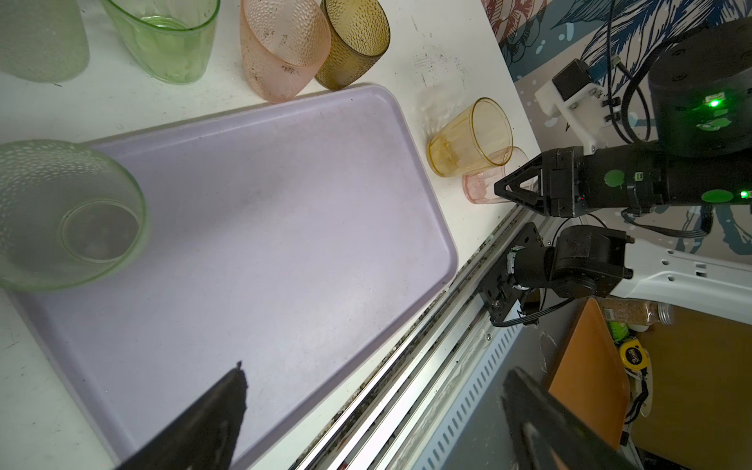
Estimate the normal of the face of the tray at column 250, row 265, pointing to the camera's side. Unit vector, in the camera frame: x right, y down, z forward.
(0.52, -0.11, -0.84)

